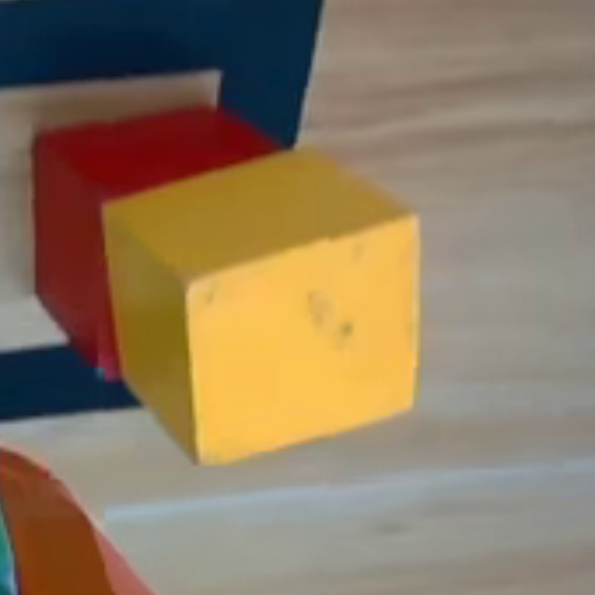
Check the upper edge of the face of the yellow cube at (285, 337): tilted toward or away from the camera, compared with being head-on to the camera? toward
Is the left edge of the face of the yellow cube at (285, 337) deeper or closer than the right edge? closer
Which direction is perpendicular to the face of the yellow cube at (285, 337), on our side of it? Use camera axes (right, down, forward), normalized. [0.45, 0.42, -0.79]
